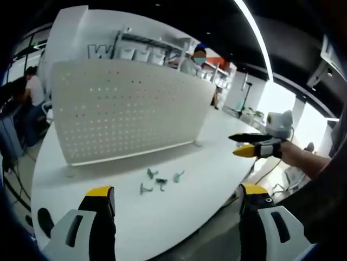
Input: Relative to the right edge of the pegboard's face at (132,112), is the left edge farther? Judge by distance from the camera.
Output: No.
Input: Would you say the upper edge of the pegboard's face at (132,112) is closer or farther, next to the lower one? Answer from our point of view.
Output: Closer.
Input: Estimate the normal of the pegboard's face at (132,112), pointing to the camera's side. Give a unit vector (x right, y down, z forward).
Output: (0.58, 0.50, -0.65)
